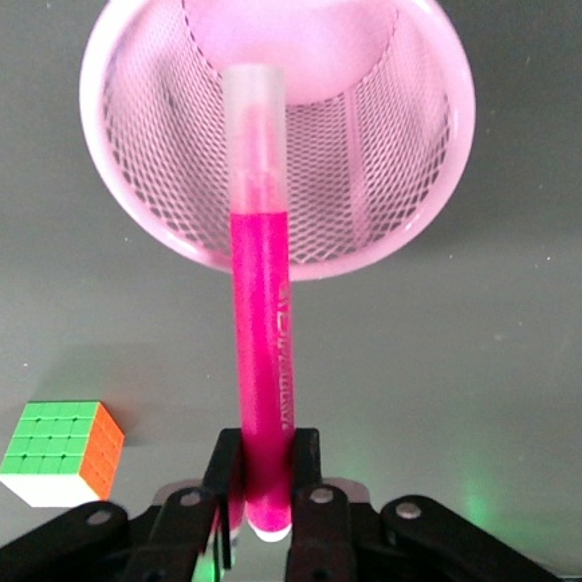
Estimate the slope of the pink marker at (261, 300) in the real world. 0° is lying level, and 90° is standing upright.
36°
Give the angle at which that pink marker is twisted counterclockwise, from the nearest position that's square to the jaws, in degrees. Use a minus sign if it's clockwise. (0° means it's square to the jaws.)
1
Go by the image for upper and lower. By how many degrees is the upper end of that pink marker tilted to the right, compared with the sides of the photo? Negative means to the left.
-3
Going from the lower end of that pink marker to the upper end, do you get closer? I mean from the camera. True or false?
true
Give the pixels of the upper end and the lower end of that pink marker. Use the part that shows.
(251, 64) and (272, 541)
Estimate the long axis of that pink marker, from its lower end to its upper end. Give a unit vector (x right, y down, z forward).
[-0.03, -0.98, -0.20]
